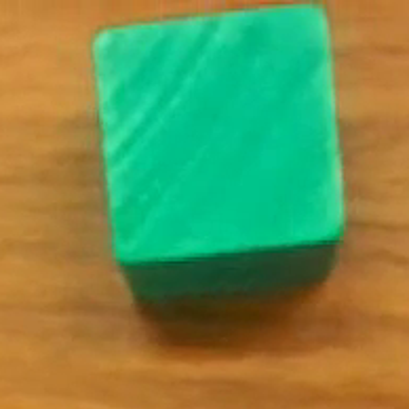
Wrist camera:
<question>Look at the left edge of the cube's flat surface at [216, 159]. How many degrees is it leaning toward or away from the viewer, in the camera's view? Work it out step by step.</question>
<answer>Normal (right, down, forward): [-0.07, -0.09, -0.99]
Result: 4° away</answer>
